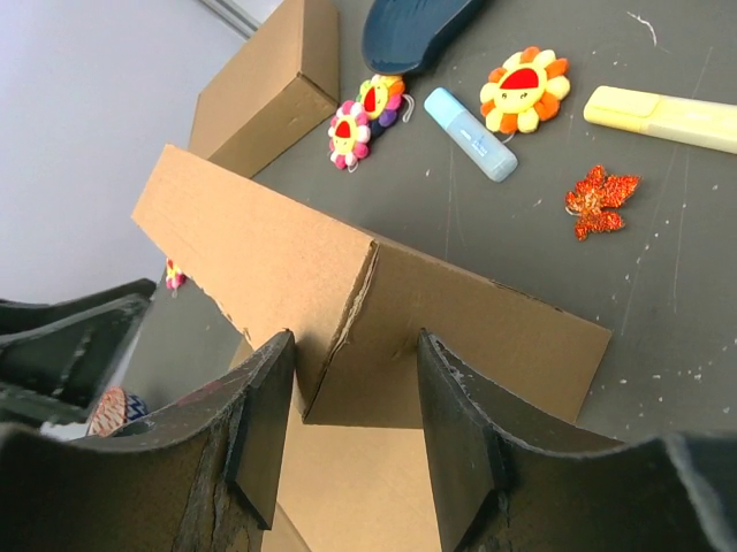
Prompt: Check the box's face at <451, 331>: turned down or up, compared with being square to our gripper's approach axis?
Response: Up.

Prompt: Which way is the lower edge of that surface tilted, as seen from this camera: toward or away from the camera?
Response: Away from the camera.

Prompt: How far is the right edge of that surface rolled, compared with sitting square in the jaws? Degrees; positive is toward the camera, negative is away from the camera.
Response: -35

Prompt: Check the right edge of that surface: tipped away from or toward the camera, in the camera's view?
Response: Away from the camera.

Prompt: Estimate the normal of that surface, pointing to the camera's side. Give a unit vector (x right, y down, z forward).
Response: x=0.58, y=0.27, z=-0.77

